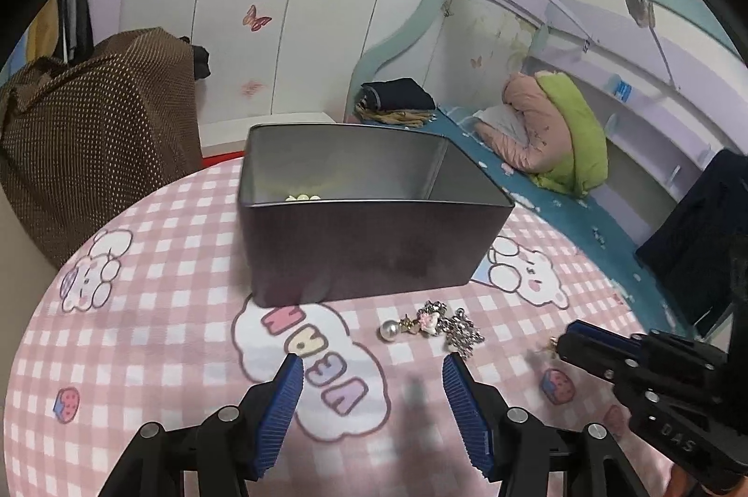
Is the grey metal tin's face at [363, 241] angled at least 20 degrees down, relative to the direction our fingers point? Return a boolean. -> True
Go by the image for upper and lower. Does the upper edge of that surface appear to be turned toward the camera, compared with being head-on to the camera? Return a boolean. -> True
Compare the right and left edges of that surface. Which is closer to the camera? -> Left.
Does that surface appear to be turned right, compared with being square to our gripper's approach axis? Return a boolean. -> True
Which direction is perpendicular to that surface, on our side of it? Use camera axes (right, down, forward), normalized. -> x=0.27, y=0.69, z=-0.67
